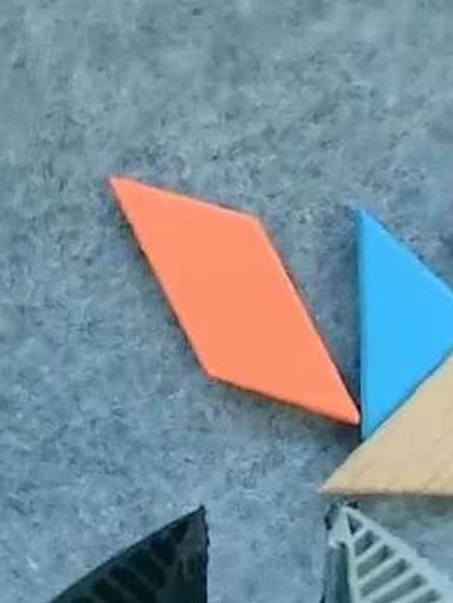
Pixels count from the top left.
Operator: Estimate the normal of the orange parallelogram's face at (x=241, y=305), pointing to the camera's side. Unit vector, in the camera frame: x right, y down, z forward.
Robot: x=-0.14, y=-0.12, z=-0.98
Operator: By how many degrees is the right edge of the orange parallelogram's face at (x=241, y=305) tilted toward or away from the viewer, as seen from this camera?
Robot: toward by 7°
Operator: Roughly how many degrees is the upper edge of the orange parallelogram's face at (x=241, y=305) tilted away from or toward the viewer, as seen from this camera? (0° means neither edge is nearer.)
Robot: away by 7°
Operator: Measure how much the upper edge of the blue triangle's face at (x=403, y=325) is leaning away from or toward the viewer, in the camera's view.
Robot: away by 4°
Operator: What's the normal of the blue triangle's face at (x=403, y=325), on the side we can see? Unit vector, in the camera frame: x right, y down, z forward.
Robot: x=-0.17, y=-0.11, z=-0.98
